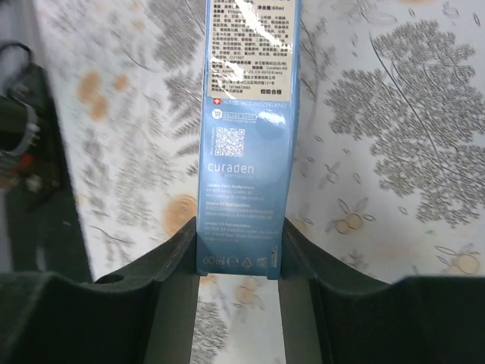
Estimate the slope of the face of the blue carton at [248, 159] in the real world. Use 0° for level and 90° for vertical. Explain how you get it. Normal (right, down, forward): [-0.01, 0.00, -1.00]
Up: [-0.45, -0.20, -0.87]
Result: 29 degrees
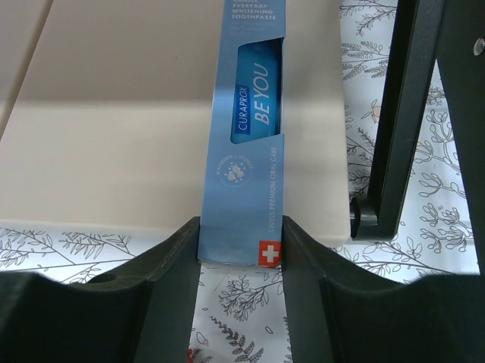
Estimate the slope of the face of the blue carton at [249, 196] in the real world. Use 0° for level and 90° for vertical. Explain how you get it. Normal (right, down, forward): [-0.06, -0.30, -0.95]
Up: [-0.11, -0.34, -0.93]
Result: 4 degrees
